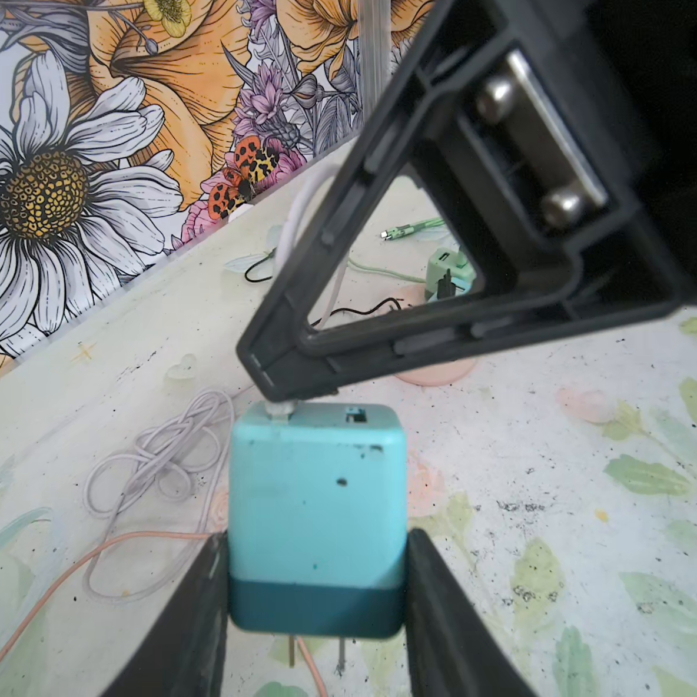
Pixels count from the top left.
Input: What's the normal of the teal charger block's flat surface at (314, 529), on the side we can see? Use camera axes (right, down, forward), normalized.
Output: x=-0.01, y=0.05, z=-1.00
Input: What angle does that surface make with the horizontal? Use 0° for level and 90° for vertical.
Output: 43°.
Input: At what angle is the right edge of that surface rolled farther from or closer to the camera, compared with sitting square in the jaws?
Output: 6° closer.
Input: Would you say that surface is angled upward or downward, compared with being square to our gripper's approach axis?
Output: Up.
